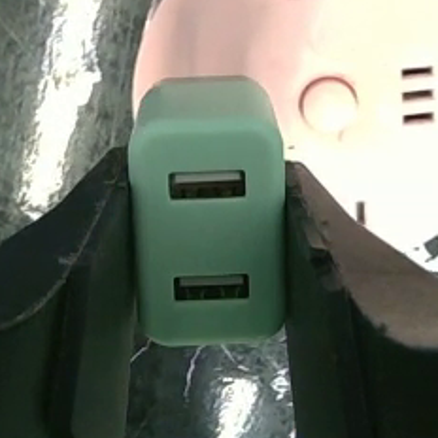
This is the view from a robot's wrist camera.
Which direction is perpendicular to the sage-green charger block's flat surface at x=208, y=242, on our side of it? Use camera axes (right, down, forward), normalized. [0.00, 0.27, -0.96]
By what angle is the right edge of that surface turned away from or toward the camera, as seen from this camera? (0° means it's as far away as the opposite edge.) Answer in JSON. {"direction": "toward", "degrees": 1}
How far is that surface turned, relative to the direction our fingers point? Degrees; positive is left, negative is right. 0
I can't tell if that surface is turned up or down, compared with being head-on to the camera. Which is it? Down.
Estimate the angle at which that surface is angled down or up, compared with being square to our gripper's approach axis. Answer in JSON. {"direction": "up", "degrees": 44}
